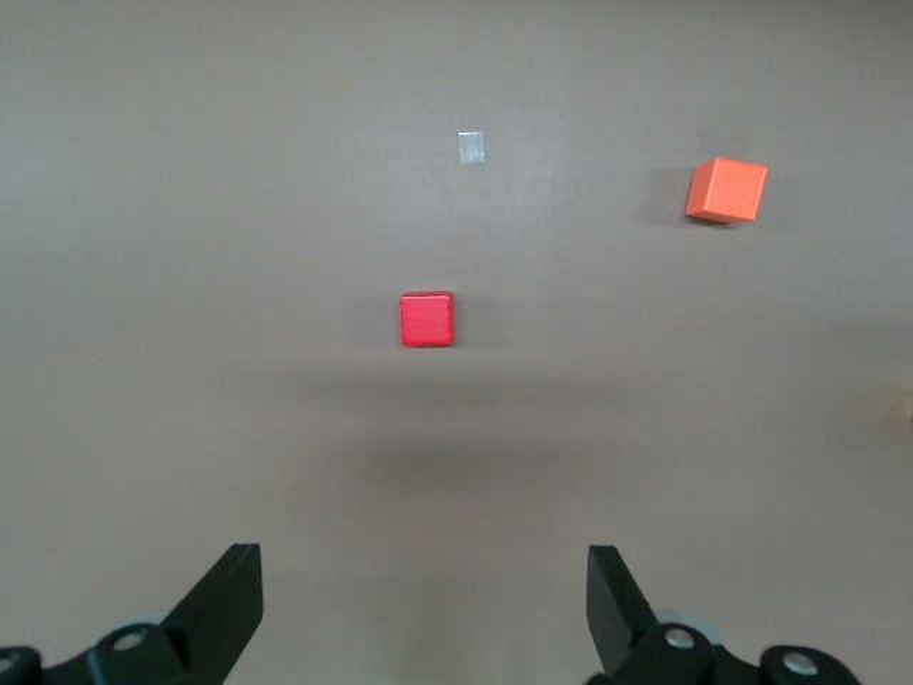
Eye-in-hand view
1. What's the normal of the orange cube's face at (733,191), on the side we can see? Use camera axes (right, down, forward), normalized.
x=-0.04, y=0.18, z=-0.98
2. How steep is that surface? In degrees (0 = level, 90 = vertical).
2 degrees
